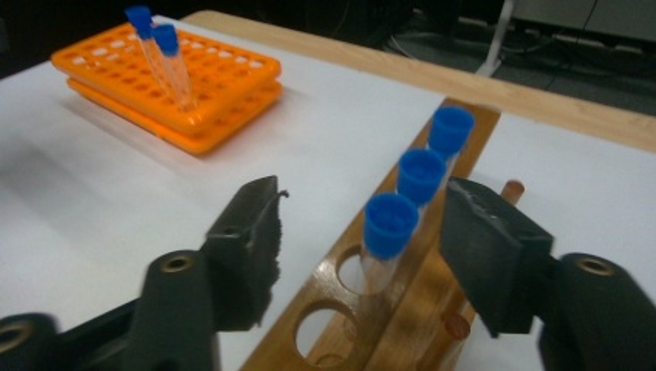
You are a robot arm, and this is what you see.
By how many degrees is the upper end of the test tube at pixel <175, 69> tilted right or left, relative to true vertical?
right by 5°
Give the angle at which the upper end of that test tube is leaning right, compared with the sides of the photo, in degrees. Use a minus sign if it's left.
-16
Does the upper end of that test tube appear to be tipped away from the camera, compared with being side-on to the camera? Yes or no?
no
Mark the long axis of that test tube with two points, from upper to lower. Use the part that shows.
<162, 24> and <186, 110>
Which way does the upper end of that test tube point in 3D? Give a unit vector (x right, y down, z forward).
(0.09, -0.64, -0.77)
